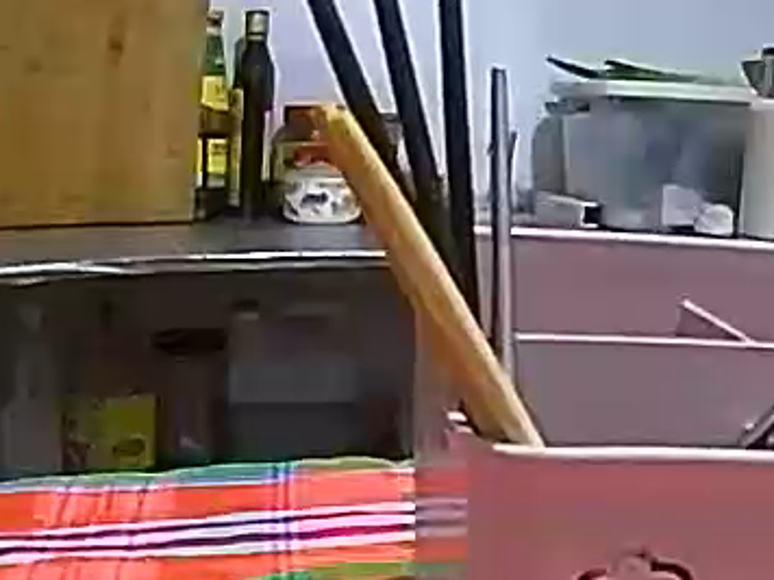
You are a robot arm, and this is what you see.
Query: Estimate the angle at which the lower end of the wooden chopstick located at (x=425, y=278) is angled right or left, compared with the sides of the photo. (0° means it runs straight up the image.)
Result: 29 deg right.
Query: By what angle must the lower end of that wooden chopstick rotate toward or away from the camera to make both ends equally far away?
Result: Turn it 12 deg toward the camera.
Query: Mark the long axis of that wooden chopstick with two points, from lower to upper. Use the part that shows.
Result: (x=520, y=454) and (x=329, y=105)
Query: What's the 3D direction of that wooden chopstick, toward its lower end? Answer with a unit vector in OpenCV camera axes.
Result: [0.47, 0.86, 0.20]
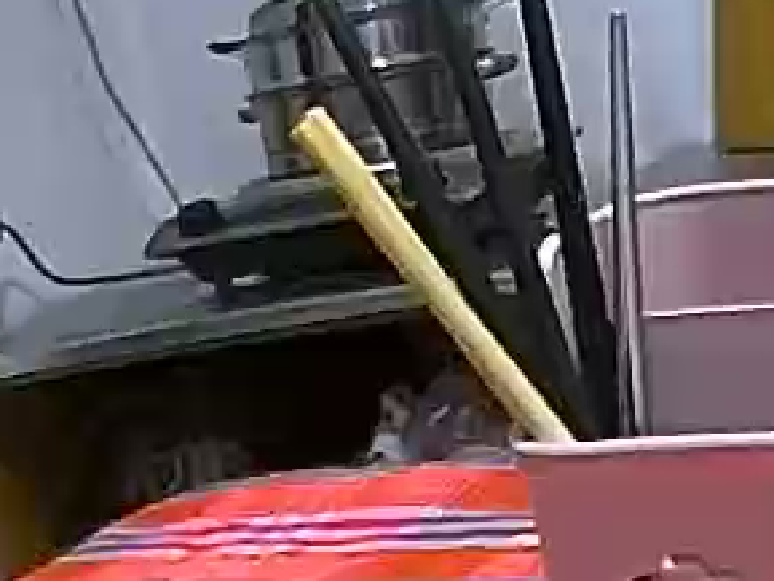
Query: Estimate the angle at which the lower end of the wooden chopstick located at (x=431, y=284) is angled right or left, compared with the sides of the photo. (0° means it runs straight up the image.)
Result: 37 deg right.
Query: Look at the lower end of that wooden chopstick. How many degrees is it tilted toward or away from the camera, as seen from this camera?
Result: 8 deg toward.
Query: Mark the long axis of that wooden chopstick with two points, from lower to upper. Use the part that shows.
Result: (x=560, y=454) and (x=303, y=115)
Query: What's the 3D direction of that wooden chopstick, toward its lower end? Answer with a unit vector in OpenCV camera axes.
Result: [0.60, 0.79, -0.14]
